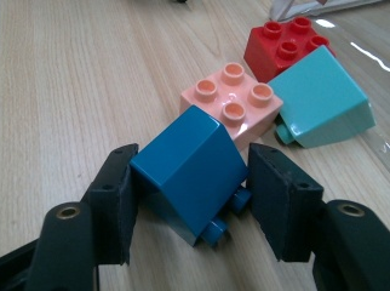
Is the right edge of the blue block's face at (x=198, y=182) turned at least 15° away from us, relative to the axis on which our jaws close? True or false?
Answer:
true
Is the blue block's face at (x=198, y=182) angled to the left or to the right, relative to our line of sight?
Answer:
right
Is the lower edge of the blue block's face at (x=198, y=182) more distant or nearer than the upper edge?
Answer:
more distant
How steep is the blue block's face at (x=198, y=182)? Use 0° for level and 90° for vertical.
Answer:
47°
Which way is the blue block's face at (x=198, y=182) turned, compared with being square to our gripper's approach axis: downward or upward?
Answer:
up
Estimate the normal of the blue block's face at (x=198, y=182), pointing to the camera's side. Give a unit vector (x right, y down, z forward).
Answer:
x=0.57, y=0.09, z=-0.81
